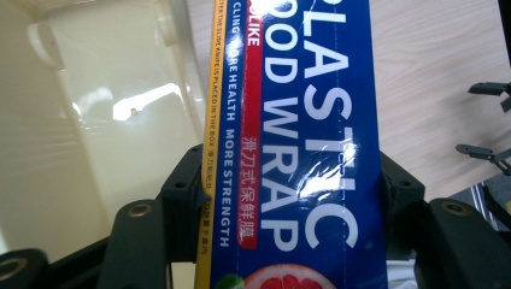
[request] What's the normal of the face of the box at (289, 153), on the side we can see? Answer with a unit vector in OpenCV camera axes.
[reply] (0.05, -0.22, -0.97)
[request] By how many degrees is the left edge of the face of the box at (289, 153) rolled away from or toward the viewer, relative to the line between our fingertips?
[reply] toward by 3°
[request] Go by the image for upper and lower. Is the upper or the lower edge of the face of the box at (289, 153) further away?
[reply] upper
